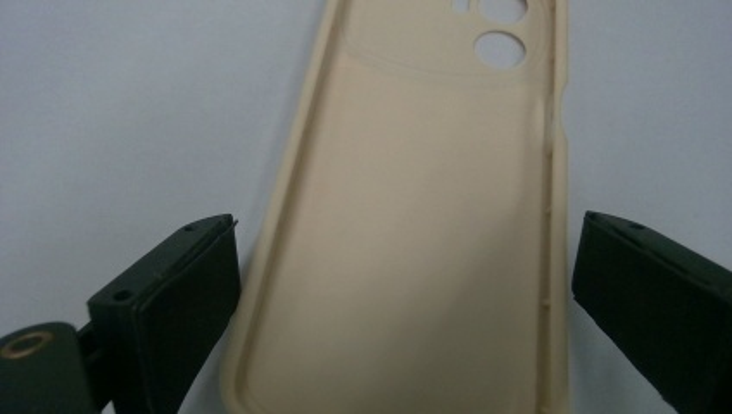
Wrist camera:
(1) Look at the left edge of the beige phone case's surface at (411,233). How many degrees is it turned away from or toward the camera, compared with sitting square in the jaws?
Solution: 0 degrees
